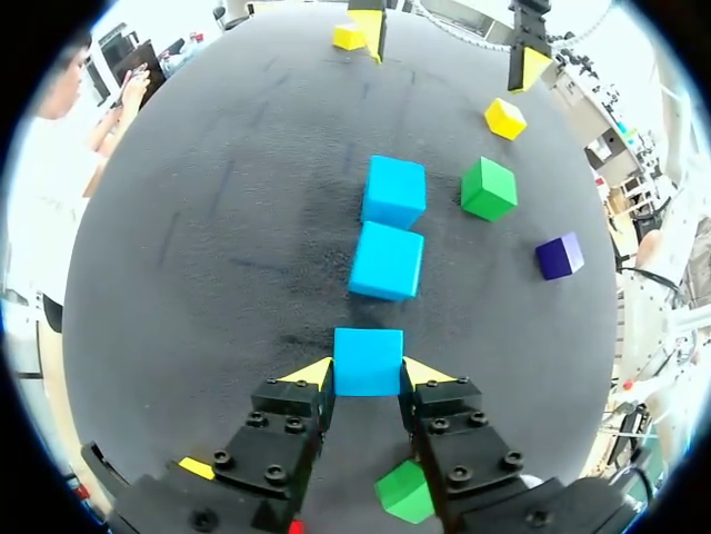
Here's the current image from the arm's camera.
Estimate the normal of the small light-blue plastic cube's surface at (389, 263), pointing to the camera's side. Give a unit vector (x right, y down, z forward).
x=0.11, y=-0.23, z=-0.97
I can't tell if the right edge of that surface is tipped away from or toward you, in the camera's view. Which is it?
Away.
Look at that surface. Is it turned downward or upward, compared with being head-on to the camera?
Up.
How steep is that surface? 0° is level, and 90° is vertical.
0 degrees.
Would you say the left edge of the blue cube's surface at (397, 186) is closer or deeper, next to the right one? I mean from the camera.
Closer.
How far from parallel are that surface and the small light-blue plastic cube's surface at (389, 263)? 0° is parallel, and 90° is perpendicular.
2 degrees.
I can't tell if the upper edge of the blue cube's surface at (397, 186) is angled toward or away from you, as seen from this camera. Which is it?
Away.
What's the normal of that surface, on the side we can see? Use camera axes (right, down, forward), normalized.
x=0.08, y=-0.22, z=-0.97
